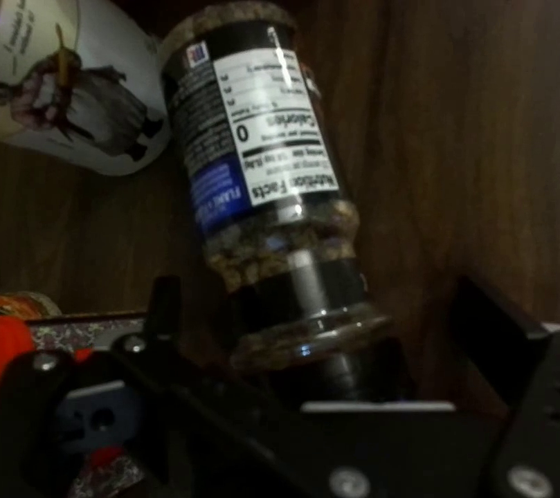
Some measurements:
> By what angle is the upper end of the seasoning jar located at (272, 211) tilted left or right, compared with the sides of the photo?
Left by 17°
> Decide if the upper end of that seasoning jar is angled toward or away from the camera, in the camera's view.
Away from the camera
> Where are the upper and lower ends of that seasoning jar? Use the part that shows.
(208, 7) and (334, 407)
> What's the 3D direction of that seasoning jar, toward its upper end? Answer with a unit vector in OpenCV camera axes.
[-0.29, -0.95, 0.11]
